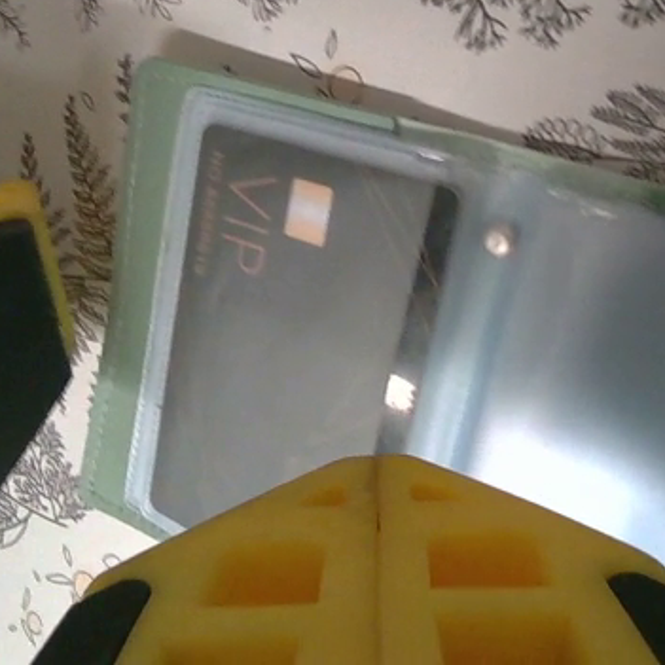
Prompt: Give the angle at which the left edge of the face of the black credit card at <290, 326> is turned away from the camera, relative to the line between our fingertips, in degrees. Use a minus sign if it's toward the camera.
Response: 28

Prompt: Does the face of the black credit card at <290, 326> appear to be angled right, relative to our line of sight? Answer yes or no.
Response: No

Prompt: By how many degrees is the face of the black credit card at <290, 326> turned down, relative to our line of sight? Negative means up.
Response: 15

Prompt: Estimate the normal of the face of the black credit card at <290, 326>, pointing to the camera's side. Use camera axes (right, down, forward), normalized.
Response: [-0.51, 0.22, -0.83]

